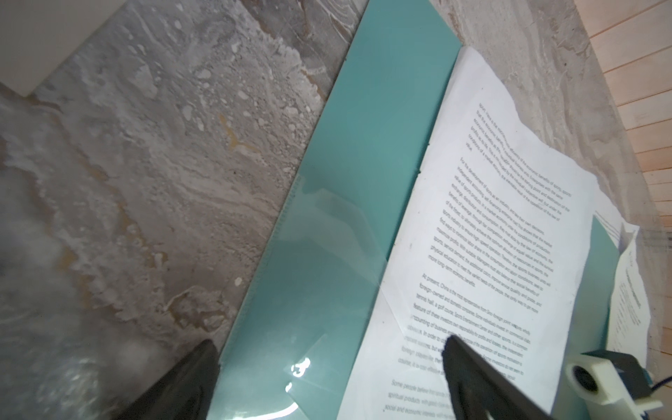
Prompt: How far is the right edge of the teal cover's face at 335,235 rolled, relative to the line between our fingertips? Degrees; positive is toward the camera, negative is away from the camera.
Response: -27

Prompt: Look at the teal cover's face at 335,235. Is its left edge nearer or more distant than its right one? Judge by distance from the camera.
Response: Nearer.

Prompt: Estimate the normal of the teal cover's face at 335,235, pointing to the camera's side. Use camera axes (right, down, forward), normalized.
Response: (0.48, -0.03, -0.87)

